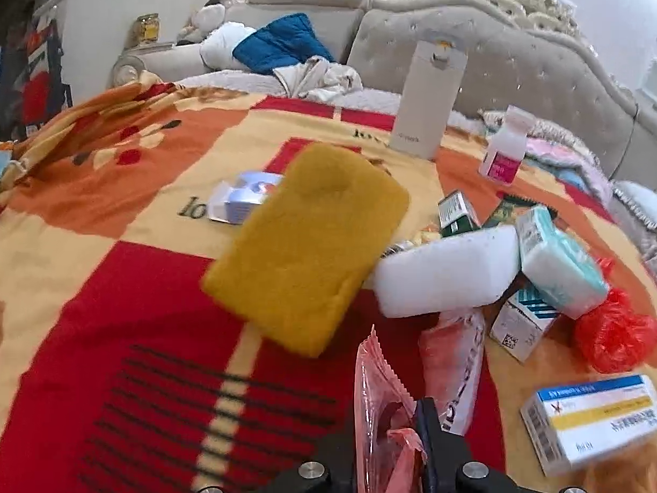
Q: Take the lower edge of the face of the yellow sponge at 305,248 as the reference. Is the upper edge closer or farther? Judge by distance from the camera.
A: farther
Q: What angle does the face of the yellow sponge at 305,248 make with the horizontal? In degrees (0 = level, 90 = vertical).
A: 36 degrees
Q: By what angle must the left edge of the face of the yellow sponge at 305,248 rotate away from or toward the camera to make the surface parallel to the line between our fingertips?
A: turn it 16 degrees away from the camera
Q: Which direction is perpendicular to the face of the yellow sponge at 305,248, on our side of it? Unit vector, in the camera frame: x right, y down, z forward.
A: [0.11, -0.29, -0.95]
